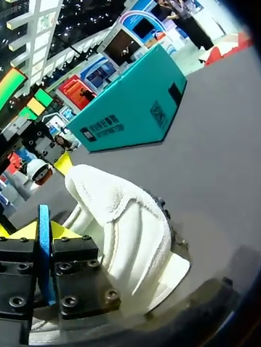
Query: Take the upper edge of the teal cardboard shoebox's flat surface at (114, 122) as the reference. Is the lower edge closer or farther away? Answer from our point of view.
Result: Farther away
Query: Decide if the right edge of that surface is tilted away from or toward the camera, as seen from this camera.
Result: Toward the camera
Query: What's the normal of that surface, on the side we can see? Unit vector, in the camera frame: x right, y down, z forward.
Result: x=-0.56, y=0.72, z=-0.41
